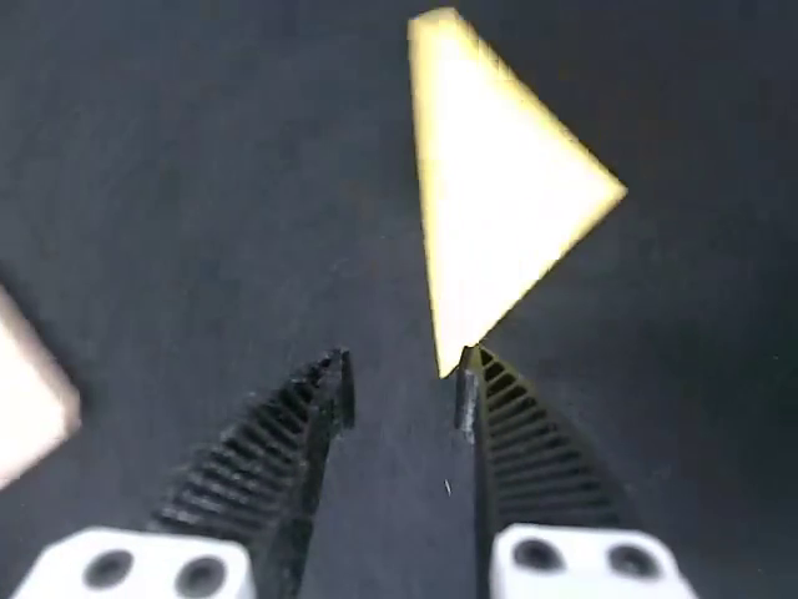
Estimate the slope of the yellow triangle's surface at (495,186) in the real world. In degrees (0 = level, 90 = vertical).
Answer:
0°
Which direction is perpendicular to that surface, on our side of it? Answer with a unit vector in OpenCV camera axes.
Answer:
x=-0.08, y=0.28, z=-0.96
